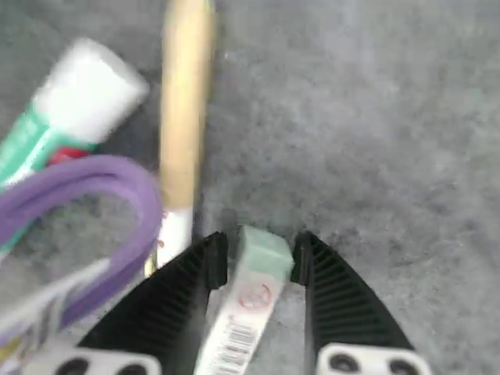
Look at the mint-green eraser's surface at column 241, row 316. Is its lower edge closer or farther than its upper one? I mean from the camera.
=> farther
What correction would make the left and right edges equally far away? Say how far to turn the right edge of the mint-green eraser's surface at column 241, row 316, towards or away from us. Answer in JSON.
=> {"turn": "towards", "degrees": 1}
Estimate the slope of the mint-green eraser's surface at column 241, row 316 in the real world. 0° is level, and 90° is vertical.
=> 6°
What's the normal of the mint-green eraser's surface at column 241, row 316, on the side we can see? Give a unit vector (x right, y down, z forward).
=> [0.02, 0.31, -0.95]
